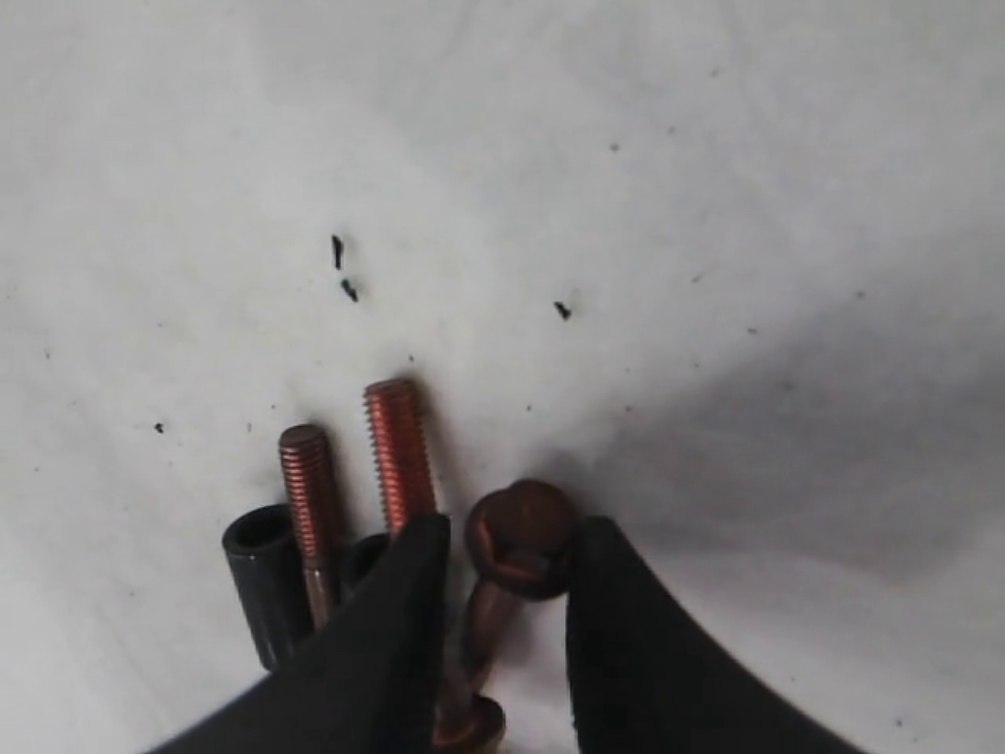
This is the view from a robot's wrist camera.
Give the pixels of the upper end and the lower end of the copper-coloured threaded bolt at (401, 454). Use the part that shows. (388, 380) and (414, 530)
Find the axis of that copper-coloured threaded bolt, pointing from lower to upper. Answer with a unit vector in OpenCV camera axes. x=-0.15, y=-0.97, z=-0.17
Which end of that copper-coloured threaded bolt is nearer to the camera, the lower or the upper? the upper end
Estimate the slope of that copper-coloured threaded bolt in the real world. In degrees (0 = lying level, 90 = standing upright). 11°
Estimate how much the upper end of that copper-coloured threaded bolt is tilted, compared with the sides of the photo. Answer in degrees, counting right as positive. -10
